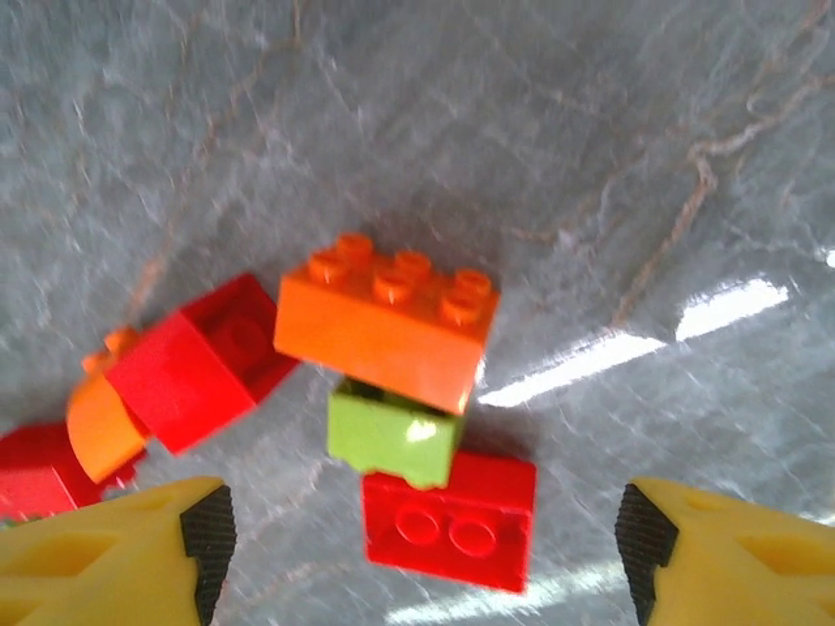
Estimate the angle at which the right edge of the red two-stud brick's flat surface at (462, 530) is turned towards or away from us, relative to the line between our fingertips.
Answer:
Towards us by 15°
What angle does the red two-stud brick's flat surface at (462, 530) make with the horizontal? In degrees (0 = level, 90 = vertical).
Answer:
5°
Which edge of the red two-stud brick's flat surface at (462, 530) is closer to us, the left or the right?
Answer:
The right edge
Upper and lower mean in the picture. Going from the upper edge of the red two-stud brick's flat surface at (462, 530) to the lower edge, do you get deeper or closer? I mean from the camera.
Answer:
Deeper
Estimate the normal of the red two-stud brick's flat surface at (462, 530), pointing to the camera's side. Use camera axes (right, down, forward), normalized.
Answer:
(-0.27, 0.29, -0.92)
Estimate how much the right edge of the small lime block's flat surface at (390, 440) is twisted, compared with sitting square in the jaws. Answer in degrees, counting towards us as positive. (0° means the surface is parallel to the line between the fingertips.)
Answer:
15
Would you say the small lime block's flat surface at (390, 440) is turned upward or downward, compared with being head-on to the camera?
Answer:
Downward
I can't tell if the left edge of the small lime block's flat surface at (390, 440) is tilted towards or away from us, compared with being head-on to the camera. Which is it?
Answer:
Away from us
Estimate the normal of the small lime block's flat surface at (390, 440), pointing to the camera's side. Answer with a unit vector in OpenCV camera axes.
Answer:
(-0.27, 0.39, -0.88)
